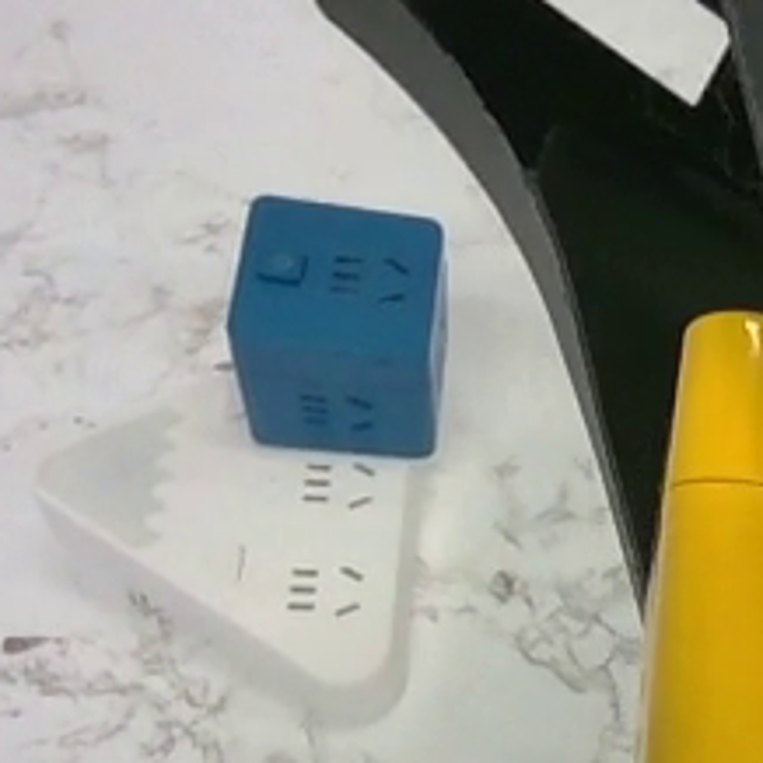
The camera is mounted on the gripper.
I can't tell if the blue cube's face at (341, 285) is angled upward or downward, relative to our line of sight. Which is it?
up

